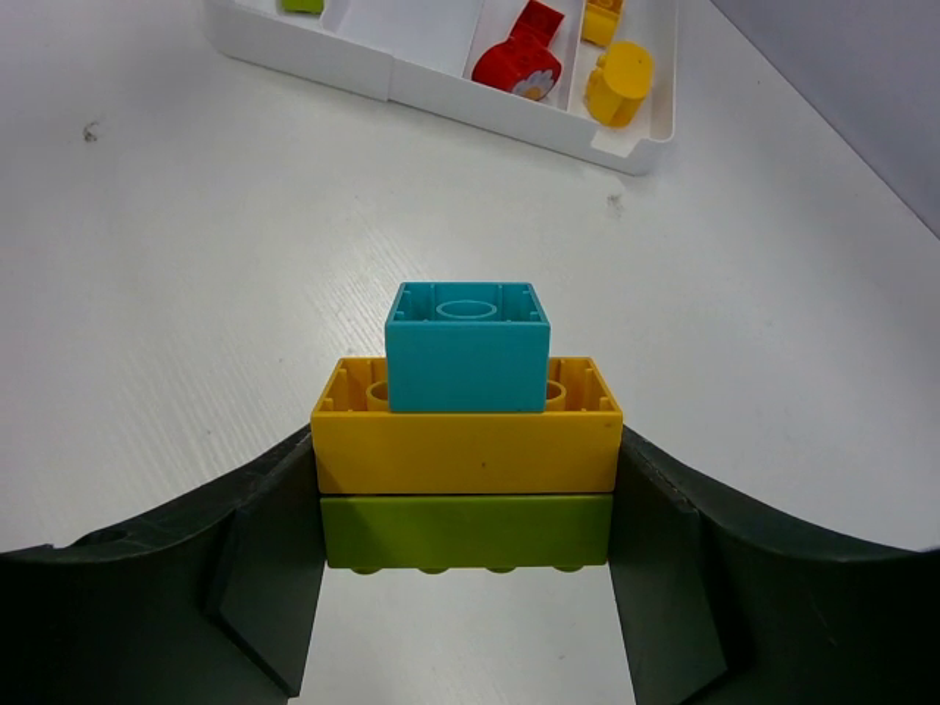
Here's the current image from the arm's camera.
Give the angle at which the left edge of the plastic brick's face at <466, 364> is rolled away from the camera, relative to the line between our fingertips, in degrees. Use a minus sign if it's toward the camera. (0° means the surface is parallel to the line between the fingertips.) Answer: -2
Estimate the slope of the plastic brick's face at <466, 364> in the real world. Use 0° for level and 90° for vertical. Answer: 47 degrees
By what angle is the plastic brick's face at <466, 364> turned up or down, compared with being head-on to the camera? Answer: 23 degrees down
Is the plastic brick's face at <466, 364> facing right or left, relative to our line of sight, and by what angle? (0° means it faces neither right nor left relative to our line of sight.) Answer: 1 degree right
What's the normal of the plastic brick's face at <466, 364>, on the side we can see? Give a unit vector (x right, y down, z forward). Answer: (0.03, 0.38, -0.93)
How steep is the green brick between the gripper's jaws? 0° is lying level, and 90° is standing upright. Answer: 10 degrees
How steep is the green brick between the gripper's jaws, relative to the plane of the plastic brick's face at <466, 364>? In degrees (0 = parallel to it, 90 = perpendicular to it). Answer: 0 degrees
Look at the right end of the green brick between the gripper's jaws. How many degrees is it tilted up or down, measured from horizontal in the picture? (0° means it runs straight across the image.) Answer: 0 degrees
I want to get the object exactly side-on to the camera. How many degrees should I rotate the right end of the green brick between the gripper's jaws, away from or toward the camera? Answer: Turn it 2 degrees toward the camera
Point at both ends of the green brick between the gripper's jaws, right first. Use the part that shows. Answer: <614, 531> and <320, 534>
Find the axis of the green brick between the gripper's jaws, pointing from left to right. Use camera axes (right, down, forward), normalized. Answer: (1.00, 0.00, 0.04)
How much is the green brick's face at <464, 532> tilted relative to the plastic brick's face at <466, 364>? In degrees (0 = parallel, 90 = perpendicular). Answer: 1 degree
